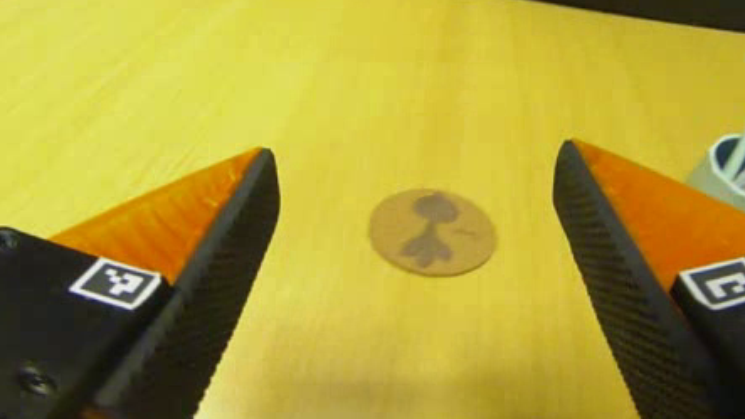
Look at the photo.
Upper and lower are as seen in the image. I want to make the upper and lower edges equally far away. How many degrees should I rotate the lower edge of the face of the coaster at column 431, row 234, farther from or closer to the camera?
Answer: turn it farther from the camera by 34°
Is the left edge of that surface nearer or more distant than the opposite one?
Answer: nearer
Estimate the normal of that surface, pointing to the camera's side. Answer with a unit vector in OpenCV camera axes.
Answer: (0.13, -0.59, -0.80)
